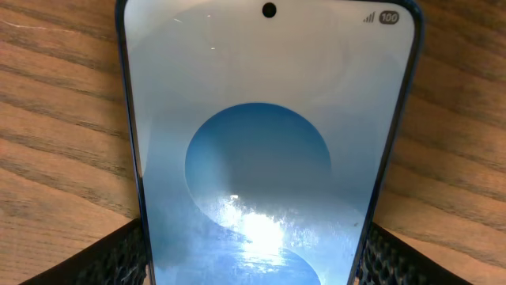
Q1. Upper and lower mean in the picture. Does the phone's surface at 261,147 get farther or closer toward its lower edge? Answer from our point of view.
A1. Farther.

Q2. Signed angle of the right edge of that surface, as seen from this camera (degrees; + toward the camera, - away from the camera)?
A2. -2

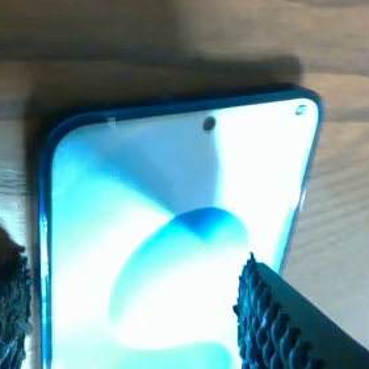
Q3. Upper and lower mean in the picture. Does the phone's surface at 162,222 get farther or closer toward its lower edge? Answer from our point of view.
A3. Farther.

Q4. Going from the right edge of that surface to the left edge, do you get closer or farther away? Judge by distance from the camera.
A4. Closer.

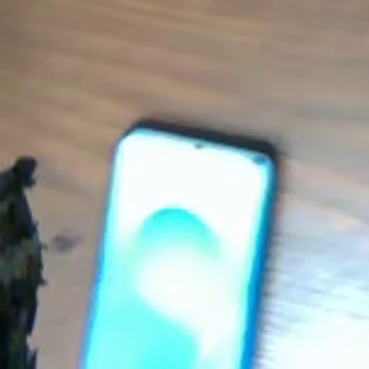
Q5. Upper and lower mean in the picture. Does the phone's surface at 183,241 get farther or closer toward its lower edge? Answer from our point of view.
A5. Farther.

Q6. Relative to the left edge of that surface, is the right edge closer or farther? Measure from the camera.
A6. Closer.

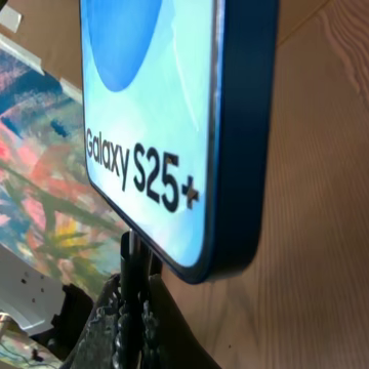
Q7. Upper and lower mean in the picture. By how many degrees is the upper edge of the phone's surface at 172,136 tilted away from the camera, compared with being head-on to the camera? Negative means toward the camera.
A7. 0

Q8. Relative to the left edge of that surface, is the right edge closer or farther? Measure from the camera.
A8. Closer.

